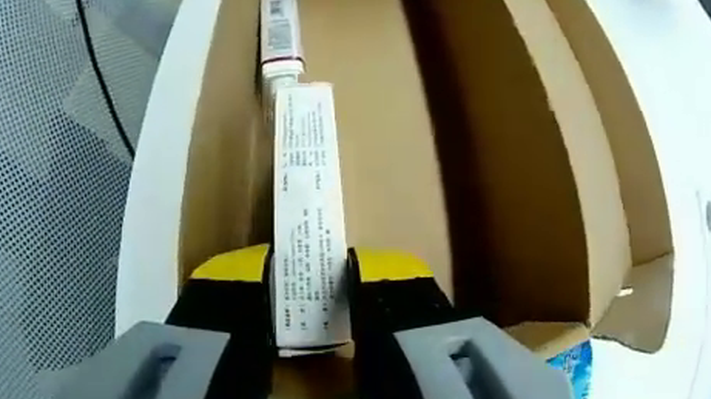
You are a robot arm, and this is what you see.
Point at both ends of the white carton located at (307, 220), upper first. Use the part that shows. (305, 84) and (311, 354)
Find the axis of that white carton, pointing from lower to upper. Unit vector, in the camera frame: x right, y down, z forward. (-0.10, -0.92, 0.38)
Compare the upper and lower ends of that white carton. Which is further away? the upper end
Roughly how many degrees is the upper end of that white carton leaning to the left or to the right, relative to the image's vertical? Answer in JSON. {"direction": "left", "degrees": 1}
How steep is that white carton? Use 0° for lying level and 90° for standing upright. 9 degrees
